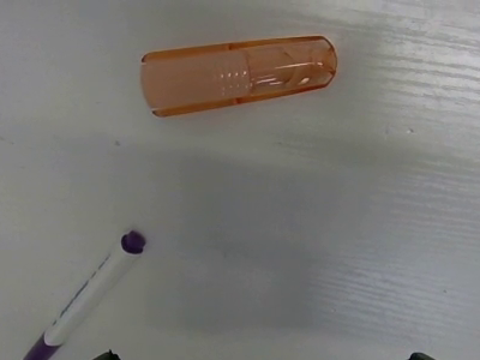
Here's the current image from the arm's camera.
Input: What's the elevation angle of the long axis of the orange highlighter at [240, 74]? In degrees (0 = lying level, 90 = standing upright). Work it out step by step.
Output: Ends: right [336, 58]; left [143, 90]
Axis, left to right (right, down, forward): [0.97, -0.13, -0.20]
Up: [-0.21, 0.20, -0.96]
Result: 2 degrees
